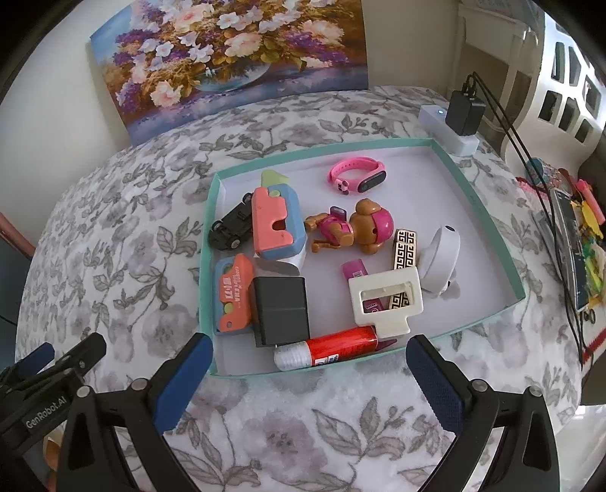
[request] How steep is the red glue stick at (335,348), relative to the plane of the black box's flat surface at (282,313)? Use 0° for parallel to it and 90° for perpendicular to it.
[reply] 18 degrees.
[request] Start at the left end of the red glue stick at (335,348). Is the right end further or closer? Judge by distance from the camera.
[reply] Further.
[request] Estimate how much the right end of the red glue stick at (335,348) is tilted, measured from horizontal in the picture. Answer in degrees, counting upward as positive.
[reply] 13
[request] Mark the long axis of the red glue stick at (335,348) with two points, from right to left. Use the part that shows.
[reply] (394,331) and (274,360)
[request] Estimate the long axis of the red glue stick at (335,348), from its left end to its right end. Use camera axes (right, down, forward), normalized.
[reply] x=0.98, y=-0.14, z=0.16
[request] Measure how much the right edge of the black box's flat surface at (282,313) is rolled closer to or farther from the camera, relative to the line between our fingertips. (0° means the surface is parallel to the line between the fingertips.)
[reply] 24 degrees farther.
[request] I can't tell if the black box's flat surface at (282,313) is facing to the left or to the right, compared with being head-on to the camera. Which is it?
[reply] Right.
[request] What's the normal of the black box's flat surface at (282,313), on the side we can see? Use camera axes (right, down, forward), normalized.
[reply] x=0.40, y=-0.38, z=-0.83
